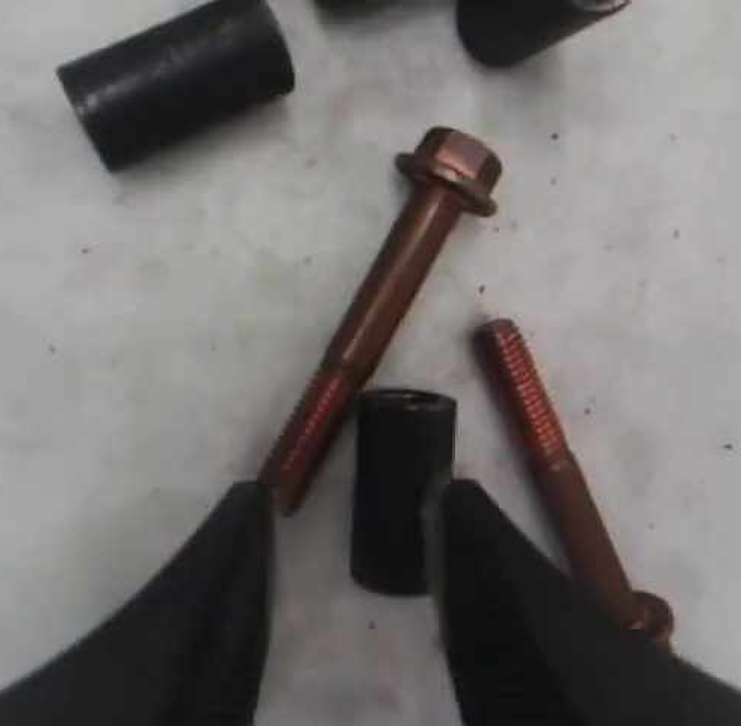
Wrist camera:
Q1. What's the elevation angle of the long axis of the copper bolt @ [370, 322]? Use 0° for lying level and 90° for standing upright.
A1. 3°

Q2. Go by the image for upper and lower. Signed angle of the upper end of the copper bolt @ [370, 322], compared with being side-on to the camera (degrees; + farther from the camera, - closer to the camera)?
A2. 0

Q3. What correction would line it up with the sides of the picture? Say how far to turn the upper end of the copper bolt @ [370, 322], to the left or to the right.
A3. turn it 30° left

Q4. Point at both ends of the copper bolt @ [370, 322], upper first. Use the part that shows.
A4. [474, 138] and [267, 504]

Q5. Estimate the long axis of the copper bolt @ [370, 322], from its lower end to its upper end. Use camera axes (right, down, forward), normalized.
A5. [0.49, -0.87, -0.04]

